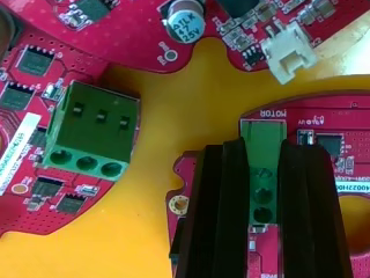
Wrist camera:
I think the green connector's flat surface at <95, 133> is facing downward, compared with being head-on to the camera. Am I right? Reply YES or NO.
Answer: NO
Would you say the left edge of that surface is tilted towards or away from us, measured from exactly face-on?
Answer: towards
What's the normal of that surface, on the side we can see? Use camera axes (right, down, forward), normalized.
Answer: [0.50, -0.35, -0.79]
